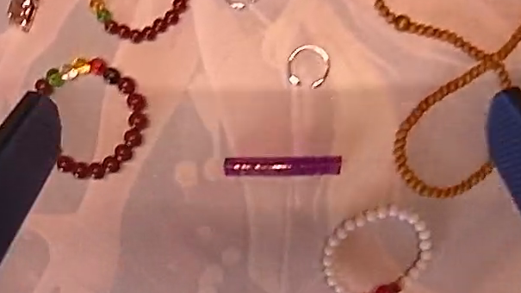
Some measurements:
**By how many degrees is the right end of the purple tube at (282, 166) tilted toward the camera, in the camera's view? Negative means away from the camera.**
4

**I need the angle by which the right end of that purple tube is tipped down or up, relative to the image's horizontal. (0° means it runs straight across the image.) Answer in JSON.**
{"direction": "none", "degrees": 0}

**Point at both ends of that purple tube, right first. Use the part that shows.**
(341, 165) and (224, 165)

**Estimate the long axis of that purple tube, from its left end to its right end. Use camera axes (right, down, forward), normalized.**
(0.99, 0.00, -0.10)

